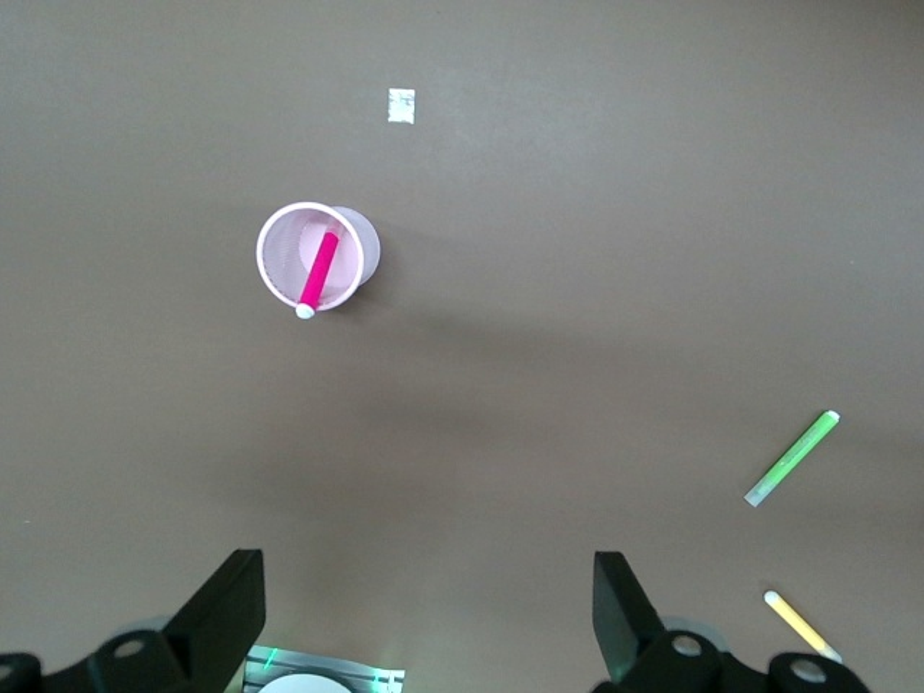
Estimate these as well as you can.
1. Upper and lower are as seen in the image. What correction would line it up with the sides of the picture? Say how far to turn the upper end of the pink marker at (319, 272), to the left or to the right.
Turn it left by 19 degrees
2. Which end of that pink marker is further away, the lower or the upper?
Upper
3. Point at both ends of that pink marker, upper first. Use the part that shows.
(335, 226) and (302, 318)
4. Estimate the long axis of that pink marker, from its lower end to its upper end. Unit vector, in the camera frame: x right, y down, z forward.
(0.10, -0.79, 0.60)
